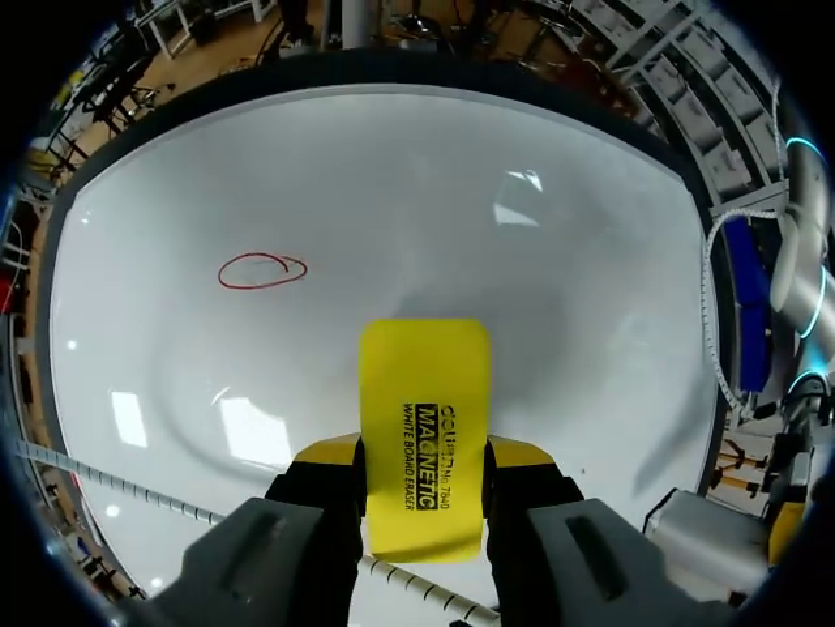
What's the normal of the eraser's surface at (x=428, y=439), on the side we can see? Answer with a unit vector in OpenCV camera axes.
x=0.03, y=-0.23, z=-0.97
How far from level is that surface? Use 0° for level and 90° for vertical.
10°.
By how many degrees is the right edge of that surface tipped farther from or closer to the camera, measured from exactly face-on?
Farther by 4°.
